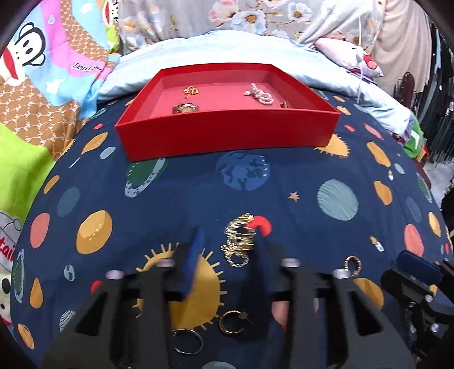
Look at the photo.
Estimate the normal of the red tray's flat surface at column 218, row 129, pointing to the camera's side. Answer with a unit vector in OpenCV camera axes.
[0.13, 0.79, -0.61]
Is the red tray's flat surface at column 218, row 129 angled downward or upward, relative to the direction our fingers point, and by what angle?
37° down
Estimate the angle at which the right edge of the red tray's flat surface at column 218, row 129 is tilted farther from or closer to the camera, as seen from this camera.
7° farther
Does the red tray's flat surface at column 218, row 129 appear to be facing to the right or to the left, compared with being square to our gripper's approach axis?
Right
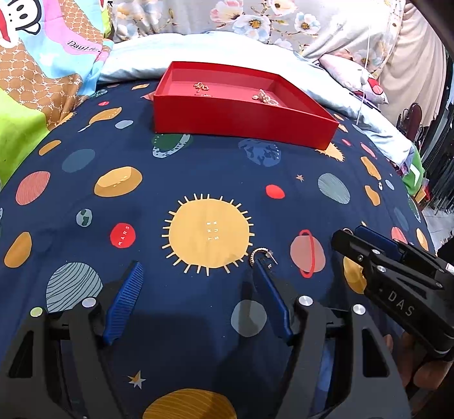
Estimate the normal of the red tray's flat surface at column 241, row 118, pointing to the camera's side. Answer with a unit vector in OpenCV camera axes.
[0.11, 0.81, -0.58]
